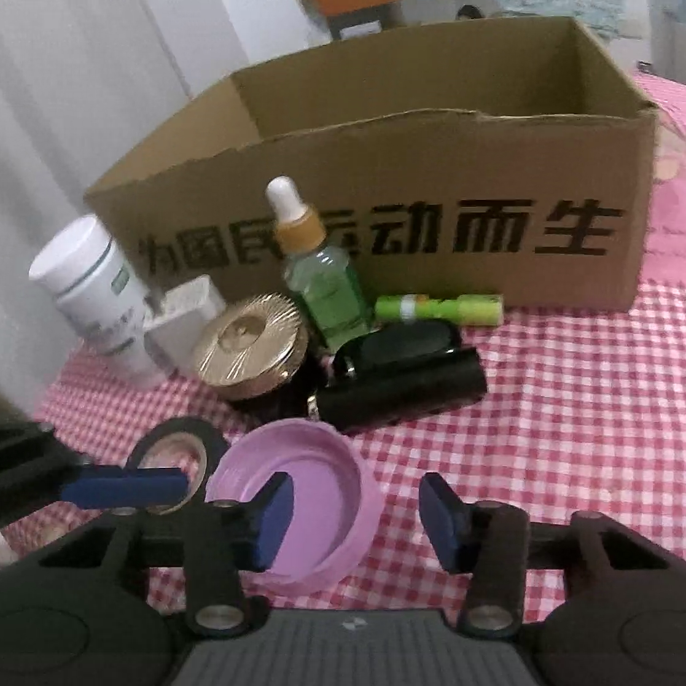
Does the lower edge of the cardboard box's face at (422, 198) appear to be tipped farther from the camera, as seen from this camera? Yes.
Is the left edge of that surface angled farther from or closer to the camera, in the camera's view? Farther.
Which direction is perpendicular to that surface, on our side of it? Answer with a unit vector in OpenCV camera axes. x=-0.28, y=0.78, z=-0.55
